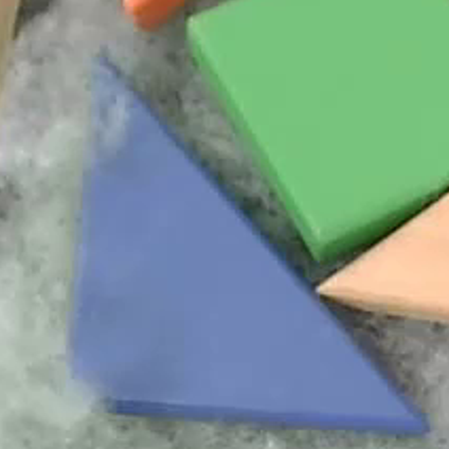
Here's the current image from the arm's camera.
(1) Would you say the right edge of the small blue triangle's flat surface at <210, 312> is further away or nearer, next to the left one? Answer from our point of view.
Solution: Nearer.
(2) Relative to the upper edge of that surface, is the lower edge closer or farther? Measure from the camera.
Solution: Closer.
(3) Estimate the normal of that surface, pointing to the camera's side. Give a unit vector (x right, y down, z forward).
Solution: (-0.21, -0.33, -0.92)
